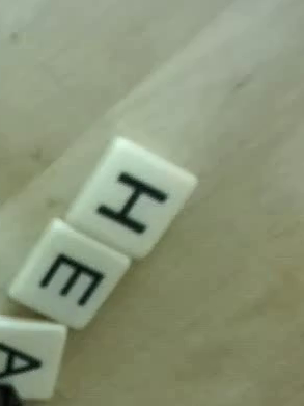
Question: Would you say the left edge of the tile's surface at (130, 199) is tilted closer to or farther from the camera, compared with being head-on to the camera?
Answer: closer

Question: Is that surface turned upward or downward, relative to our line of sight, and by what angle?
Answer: 17 degrees down

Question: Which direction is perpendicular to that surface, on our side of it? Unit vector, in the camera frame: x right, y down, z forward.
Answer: [0.36, 0.28, -0.89]

